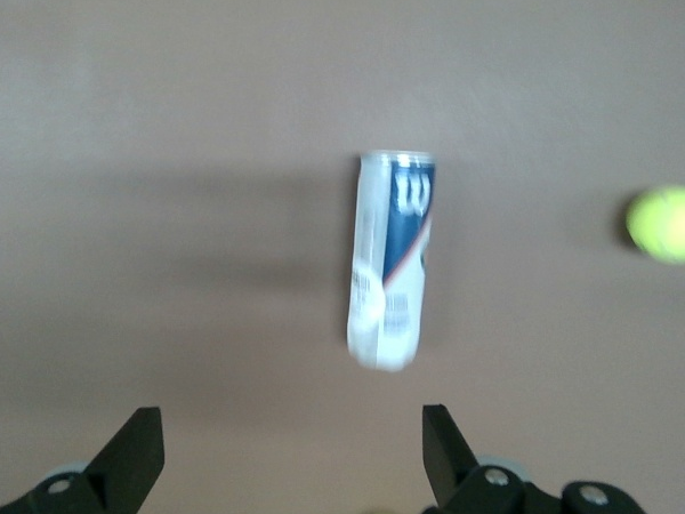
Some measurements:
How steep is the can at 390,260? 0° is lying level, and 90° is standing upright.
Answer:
0 degrees
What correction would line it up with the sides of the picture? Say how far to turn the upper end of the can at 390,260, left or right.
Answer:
Turn it left by 6 degrees
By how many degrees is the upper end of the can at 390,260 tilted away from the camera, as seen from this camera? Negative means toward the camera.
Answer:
-14
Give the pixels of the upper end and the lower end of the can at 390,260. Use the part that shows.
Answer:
400,151 and 379,369
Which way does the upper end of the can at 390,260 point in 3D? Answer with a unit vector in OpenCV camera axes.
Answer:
(0.07, -0.97, -0.23)
